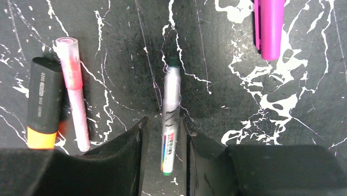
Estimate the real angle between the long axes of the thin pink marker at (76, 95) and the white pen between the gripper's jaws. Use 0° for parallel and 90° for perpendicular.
10°
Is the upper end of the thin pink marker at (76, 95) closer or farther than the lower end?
closer
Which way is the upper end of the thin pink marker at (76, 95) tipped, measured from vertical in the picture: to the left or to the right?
left
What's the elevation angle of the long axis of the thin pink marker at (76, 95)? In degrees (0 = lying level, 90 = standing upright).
1°
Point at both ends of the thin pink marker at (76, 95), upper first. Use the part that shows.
(66, 37) and (85, 151)
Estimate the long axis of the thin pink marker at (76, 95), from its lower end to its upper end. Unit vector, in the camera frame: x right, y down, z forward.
x=0.19, y=-0.79, z=-0.58
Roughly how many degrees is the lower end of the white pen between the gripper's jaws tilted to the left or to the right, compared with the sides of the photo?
left by 4°
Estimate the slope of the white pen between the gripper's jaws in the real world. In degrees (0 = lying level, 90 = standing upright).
5°
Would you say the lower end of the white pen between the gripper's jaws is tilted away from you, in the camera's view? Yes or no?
yes
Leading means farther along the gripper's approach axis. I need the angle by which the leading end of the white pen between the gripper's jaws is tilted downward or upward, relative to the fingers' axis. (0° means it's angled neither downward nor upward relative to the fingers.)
up by 70°
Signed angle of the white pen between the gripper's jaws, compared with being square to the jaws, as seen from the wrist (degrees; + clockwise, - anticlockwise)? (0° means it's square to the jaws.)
4
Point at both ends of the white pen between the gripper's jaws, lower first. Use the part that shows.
(166, 175) and (174, 57)
